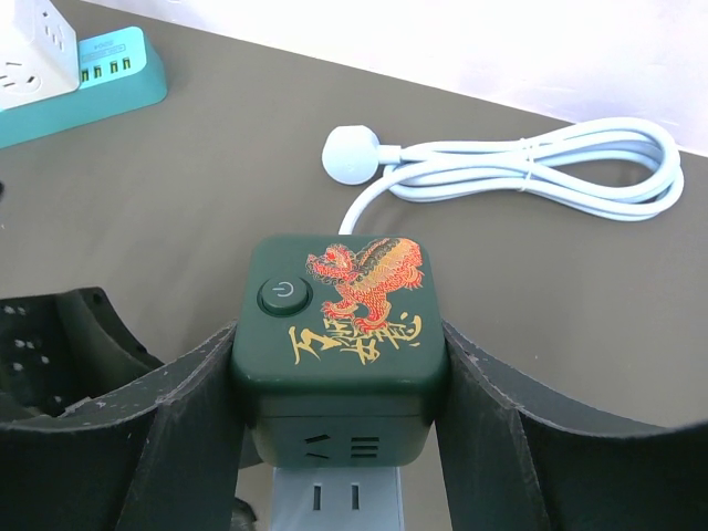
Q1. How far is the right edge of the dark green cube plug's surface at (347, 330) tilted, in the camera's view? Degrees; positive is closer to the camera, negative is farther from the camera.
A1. -1

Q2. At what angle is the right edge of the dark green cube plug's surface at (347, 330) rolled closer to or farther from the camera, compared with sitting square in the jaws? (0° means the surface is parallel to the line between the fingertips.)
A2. Farther by 1°.

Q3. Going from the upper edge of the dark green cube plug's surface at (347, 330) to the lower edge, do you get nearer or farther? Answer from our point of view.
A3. Nearer.

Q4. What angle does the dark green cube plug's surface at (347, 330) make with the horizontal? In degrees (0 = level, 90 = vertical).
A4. 13°.

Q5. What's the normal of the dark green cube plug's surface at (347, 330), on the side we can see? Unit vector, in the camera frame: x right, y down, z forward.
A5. x=0.03, y=-0.54, z=-0.84

